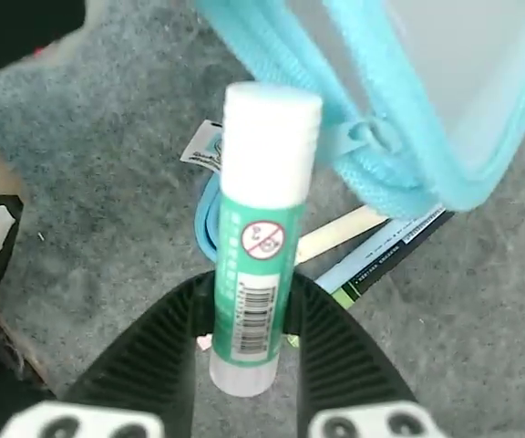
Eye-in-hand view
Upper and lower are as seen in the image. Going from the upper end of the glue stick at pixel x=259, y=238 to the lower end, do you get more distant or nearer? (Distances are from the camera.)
more distant
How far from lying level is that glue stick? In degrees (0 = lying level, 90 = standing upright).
18 degrees
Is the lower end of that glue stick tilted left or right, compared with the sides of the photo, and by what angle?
left by 7 degrees
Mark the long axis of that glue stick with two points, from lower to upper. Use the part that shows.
x=240, y=396 and x=278, y=85
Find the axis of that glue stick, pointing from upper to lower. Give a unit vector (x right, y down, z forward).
(-0.11, 0.87, 0.49)
